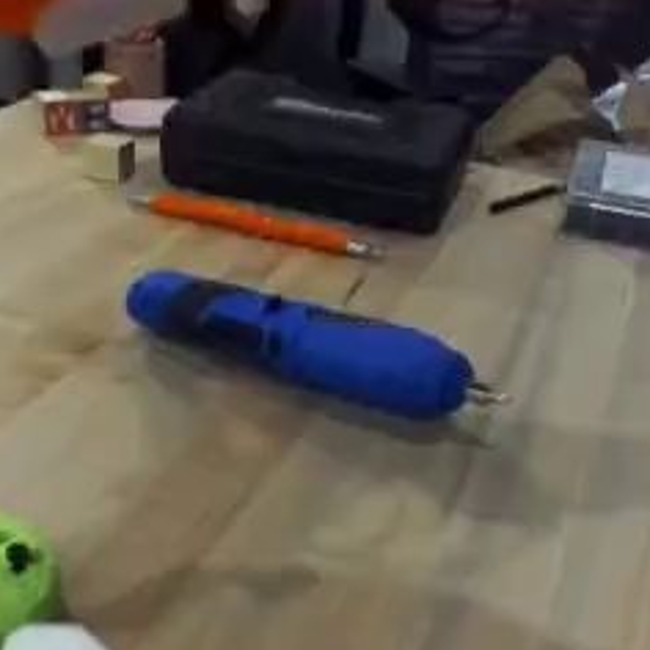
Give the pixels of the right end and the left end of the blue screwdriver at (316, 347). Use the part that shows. (504, 402) and (129, 292)
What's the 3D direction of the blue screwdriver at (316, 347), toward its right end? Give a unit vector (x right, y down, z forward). x=0.90, y=0.25, z=-0.36
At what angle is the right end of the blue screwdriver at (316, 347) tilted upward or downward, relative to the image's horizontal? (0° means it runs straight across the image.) 16 degrees down
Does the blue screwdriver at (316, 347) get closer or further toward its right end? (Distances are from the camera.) Closer
